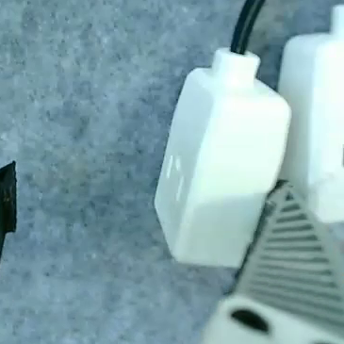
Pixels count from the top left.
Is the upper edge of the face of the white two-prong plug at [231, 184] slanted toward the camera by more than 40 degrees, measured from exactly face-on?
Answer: no
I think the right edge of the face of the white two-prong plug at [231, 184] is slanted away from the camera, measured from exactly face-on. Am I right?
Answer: yes
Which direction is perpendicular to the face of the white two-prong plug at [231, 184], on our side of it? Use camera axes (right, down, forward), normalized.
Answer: (0.21, 0.42, -0.88)
